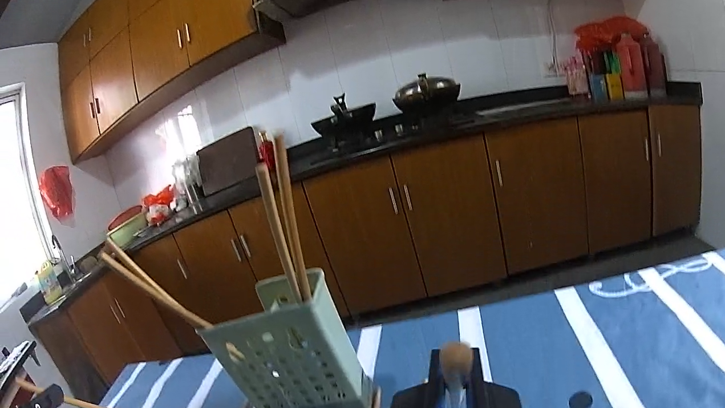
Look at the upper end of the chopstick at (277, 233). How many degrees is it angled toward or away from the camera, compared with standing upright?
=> 27 degrees toward the camera
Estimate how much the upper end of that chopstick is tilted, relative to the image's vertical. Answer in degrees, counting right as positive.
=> -16
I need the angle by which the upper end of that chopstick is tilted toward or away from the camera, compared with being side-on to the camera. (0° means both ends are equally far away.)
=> 41 degrees toward the camera
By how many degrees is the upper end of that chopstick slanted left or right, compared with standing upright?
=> 4 degrees right
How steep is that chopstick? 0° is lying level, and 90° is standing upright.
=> 63 degrees
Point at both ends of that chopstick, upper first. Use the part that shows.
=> (260, 162) and (299, 302)
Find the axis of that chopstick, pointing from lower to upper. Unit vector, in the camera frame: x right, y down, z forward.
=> (-0.05, -0.79, -0.61)
